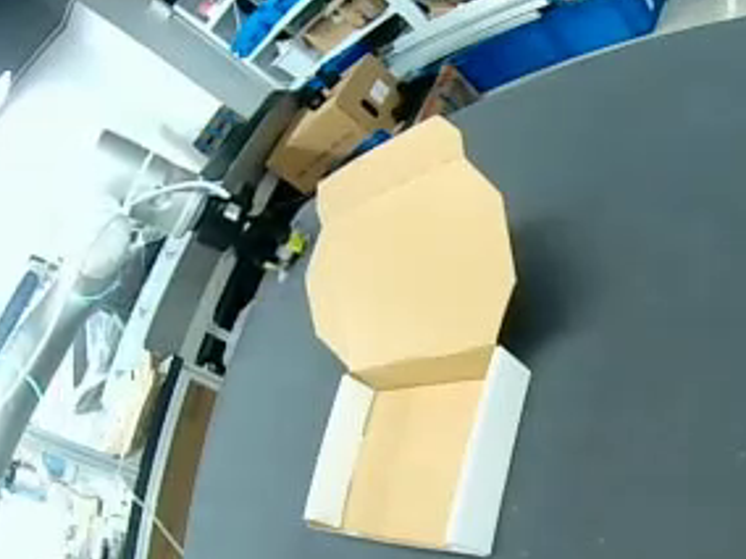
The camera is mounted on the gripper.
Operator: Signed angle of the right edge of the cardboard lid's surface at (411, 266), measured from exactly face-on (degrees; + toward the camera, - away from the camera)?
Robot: 47
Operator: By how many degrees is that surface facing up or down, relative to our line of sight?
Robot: 6° down
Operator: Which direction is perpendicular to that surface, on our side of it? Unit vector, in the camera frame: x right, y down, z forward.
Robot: x=-0.78, y=0.10, z=-0.62
